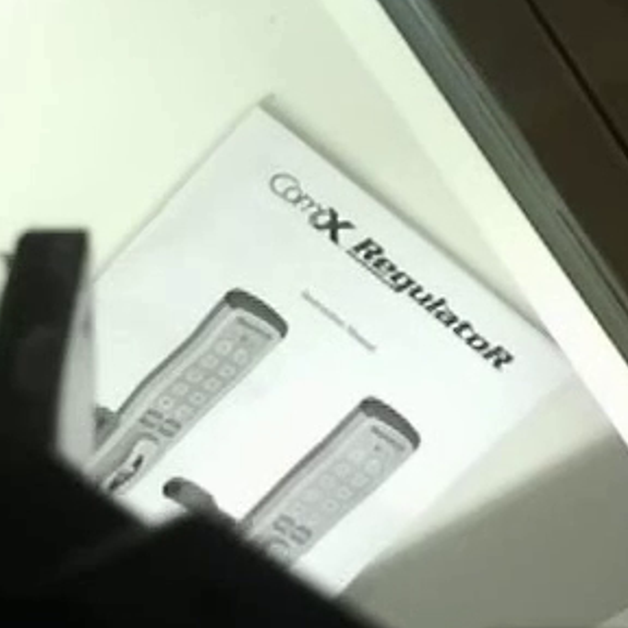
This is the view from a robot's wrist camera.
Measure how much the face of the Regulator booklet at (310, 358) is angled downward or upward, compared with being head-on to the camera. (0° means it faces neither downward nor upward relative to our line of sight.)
29 deg downward
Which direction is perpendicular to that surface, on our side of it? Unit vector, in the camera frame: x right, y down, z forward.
x=0.01, y=0.47, z=-0.88
